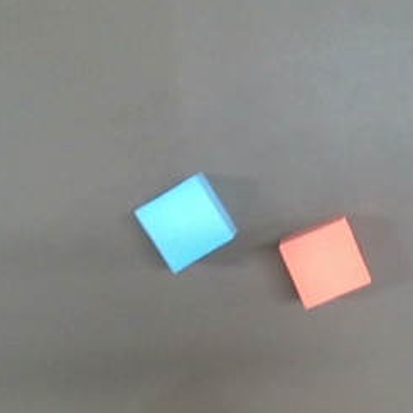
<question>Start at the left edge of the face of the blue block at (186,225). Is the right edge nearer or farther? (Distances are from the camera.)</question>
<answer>Nearer</answer>
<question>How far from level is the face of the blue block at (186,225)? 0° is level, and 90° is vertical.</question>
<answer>2 degrees</answer>
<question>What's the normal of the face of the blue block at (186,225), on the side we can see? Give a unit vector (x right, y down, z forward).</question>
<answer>[-0.12, 0.06, -0.99]</answer>
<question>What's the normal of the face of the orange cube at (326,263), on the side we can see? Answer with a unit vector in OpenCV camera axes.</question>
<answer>[-0.14, 0.06, -0.99]</answer>
